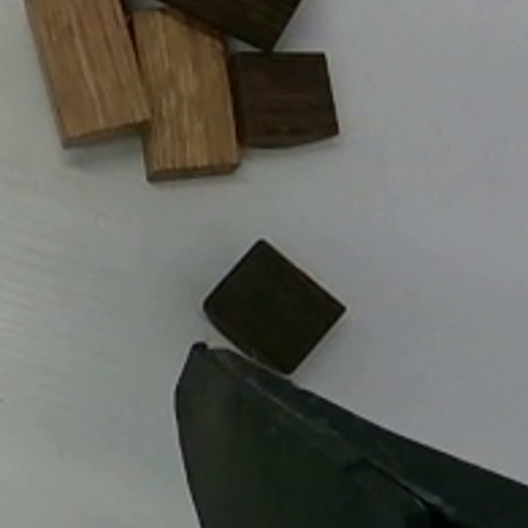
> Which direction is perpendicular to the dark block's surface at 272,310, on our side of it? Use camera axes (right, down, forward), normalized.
x=0.23, y=-0.13, z=-0.97
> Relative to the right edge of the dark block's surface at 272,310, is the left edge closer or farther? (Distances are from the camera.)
closer
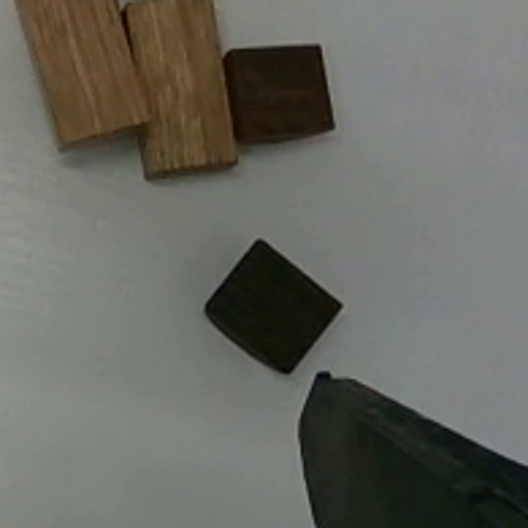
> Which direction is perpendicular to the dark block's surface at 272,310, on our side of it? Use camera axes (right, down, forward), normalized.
x=0.25, y=-0.06, z=-0.97
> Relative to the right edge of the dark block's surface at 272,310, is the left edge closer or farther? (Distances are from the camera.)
closer
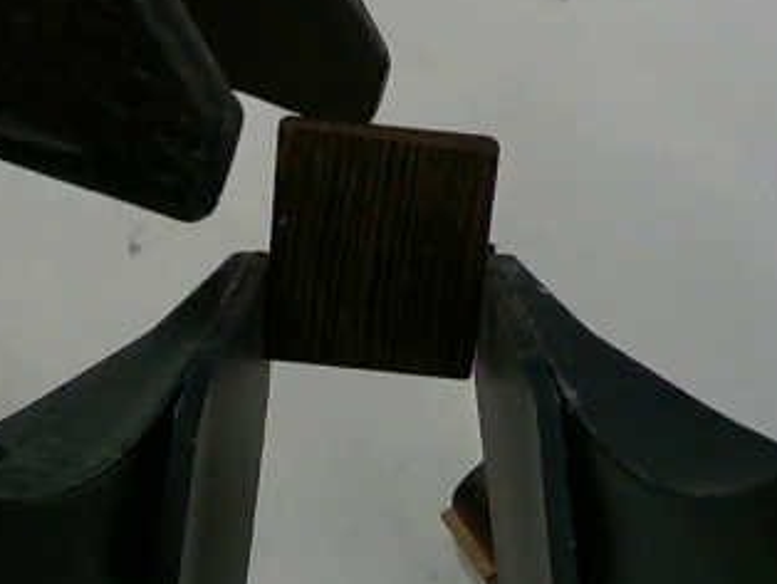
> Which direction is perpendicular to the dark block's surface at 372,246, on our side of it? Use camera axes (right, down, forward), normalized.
x=-0.04, y=0.34, z=-0.94
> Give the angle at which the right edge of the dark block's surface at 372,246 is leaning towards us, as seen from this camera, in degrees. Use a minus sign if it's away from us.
3
